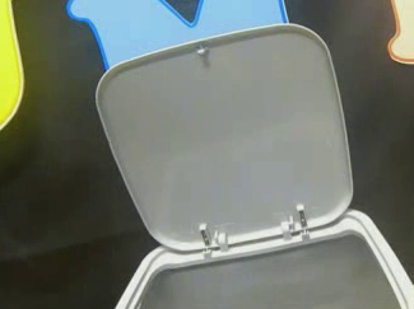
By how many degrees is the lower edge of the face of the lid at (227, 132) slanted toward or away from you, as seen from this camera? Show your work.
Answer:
Normal (right, down, forward): x=-0.09, y=0.38, z=-0.92
Result: 19 deg away from me
